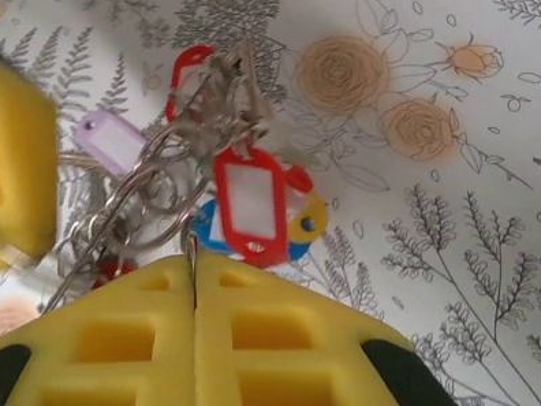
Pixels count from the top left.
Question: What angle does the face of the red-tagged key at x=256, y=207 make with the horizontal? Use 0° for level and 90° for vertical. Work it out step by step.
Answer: Normal (right, down, forward): (-0.32, 0.52, -0.79)
Up: (-0.17, -0.22, -0.96)
Result: 46 deg.

